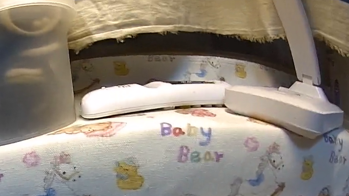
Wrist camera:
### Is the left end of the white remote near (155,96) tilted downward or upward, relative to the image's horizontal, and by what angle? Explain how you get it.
Ends: left (79,107); right (231,94)
Result: 5 degrees down

